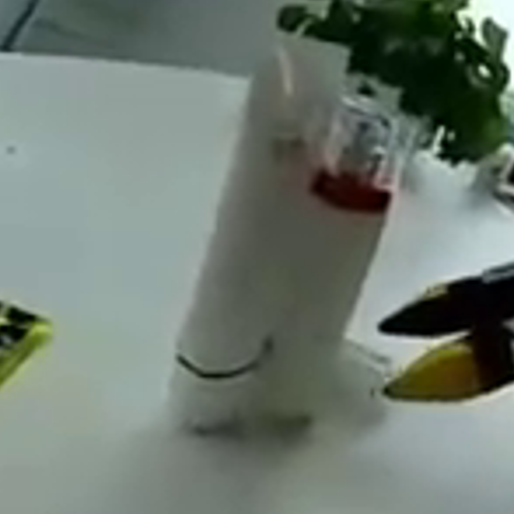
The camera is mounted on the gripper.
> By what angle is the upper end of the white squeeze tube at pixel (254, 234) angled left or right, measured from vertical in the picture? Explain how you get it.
Ends: upper (300, 37); lower (202, 432)
Result: Right by 14°
